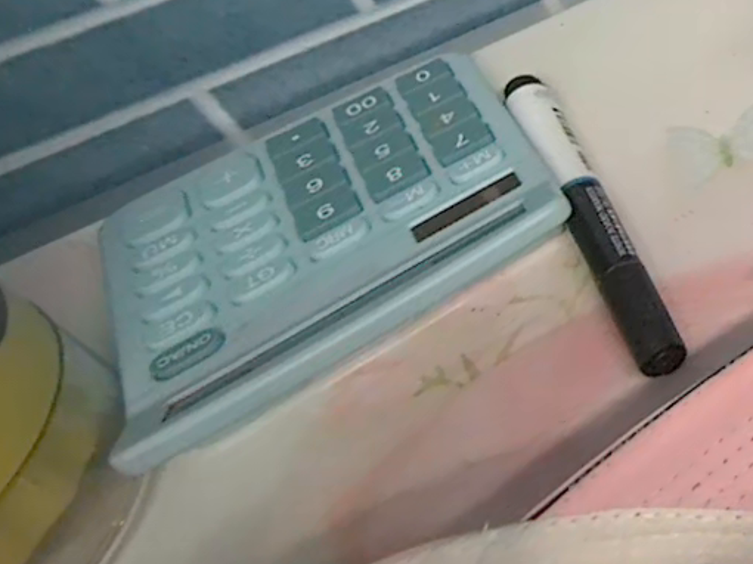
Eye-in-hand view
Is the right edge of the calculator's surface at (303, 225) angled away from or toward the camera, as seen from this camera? Toward
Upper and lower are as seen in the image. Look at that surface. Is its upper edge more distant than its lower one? Yes
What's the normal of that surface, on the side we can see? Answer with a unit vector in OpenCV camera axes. (-0.46, -0.65, -0.61)
